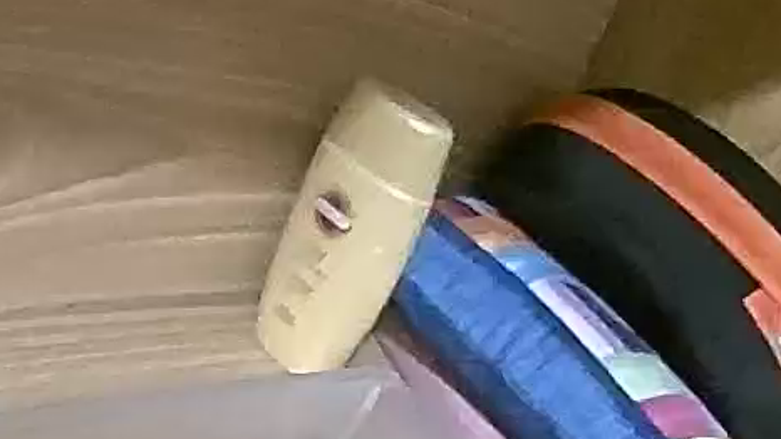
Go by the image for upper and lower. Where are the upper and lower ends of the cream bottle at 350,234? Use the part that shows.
412,99 and 284,369
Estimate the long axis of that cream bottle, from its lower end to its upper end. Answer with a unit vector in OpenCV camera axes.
(0.43, -0.84, -0.34)
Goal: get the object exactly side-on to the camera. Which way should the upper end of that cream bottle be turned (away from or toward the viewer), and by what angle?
Turn it away from the viewer by 22 deg.
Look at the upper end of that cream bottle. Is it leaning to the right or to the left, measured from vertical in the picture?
Right.
